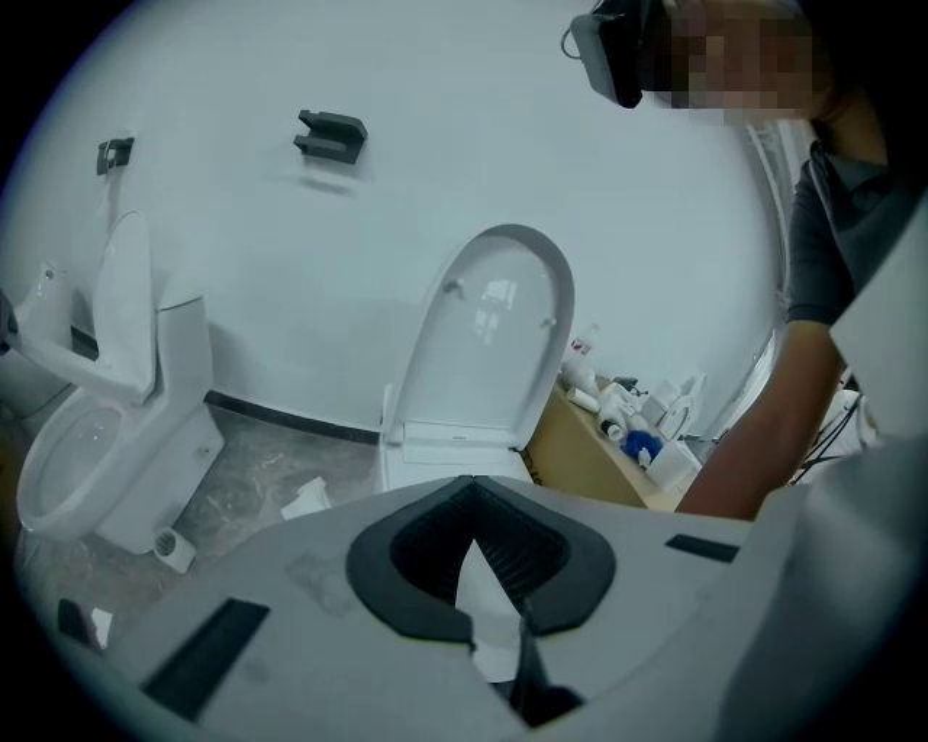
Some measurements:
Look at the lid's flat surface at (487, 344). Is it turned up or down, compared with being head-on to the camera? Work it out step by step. Normal (right, down, forward): (0.32, 0.38, -0.87)
Result: down
